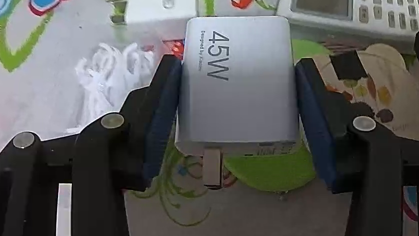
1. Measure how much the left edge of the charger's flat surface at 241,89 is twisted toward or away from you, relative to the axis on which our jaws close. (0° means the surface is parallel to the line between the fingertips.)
2 deg away.
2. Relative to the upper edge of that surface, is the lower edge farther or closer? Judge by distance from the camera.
Closer.
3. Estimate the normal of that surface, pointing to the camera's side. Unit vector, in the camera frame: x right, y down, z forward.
(-0.09, -0.31, -0.95)
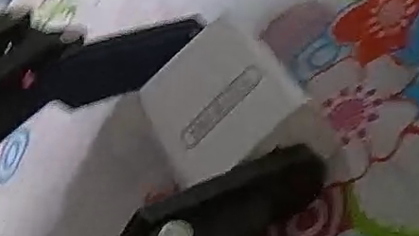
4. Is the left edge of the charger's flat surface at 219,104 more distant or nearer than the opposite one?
More distant.
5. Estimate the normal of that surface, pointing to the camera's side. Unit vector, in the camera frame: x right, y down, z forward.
(-0.49, -0.49, -0.72)
